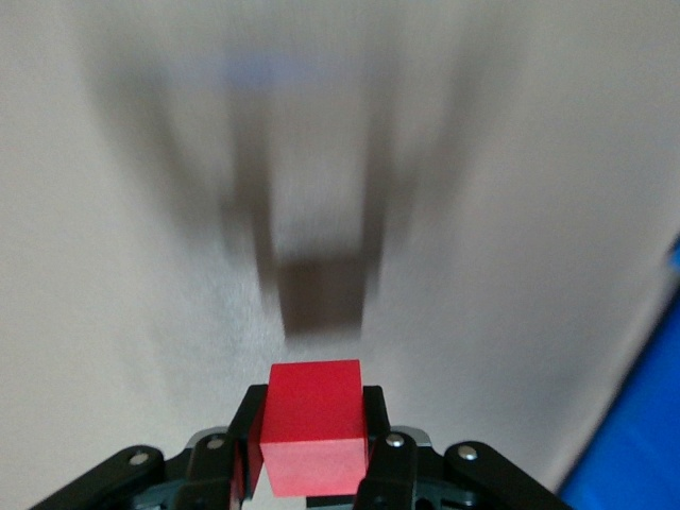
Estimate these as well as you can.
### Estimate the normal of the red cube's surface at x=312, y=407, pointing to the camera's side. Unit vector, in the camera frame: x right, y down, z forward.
(-0.05, -0.85, -0.52)

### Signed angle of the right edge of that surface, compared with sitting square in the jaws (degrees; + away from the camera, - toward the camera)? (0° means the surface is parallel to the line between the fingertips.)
-2

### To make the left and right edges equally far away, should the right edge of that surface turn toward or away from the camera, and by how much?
Turn it away from the camera by 7 deg

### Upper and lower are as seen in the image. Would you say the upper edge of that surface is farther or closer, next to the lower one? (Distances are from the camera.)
Farther

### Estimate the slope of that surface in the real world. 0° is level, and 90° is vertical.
89 deg

